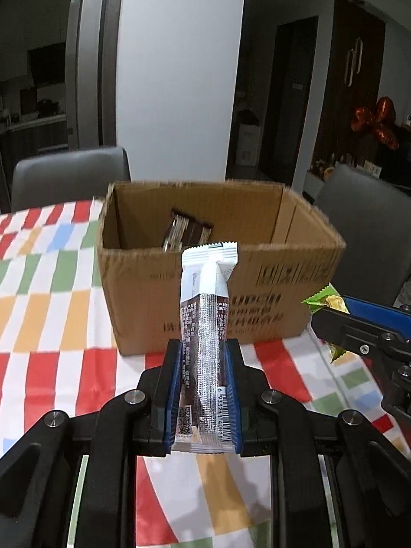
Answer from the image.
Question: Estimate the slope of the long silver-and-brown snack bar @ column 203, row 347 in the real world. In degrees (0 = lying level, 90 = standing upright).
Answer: 19 deg

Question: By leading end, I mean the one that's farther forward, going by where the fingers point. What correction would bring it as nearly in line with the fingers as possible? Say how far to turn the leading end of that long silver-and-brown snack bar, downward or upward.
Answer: turn it 44 deg downward

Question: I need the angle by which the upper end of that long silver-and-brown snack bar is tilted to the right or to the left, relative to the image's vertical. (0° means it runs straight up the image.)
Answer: 1 deg to the right

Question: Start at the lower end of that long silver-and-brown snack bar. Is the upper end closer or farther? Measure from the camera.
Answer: farther

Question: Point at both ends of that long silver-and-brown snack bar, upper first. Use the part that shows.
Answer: column 205, row 241 and column 201, row 453

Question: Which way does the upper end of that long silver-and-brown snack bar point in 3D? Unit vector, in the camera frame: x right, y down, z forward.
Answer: [0.01, -0.85, 0.53]

